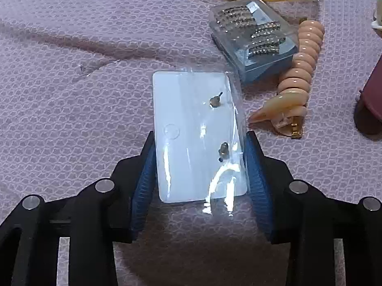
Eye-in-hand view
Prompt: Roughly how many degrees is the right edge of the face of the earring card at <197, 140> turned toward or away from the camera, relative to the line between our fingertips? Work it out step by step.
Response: Normal (right, down, forward): x=0.04, y=-0.17, z=-0.98
Line between the fingertips: x=1.00, y=0.01, z=-0.02
Result: away by 3 degrees

